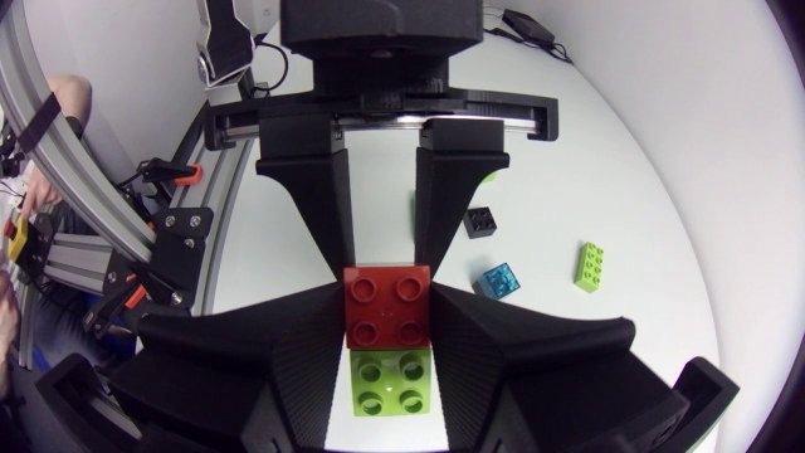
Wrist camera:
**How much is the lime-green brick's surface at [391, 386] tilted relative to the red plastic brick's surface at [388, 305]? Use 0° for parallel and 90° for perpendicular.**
6 degrees

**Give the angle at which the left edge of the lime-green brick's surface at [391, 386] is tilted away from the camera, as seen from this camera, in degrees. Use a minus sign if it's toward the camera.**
-4

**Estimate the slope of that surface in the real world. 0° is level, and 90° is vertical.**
22 degrees

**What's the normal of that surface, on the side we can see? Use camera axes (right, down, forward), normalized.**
x=0.11, y=-0.15, z=-0.98

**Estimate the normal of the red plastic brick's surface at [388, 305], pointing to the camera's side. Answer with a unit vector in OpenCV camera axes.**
x=0.01, y=-0.12, z=-0.99

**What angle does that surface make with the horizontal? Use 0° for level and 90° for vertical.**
25 degrees

